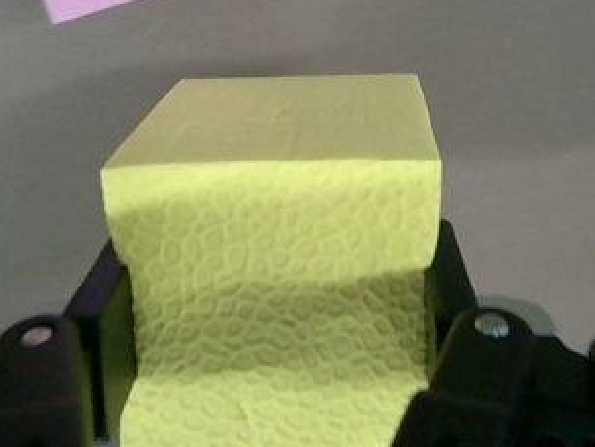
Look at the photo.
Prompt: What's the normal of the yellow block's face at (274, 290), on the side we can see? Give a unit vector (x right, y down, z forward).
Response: x=-0.07, y=0.39, z=-0.92

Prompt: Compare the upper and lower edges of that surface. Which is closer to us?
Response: Upper.

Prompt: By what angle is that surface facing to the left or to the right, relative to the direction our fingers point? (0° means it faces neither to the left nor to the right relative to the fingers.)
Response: Left by 2°.

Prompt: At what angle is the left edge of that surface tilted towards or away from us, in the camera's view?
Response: Away by 6°.

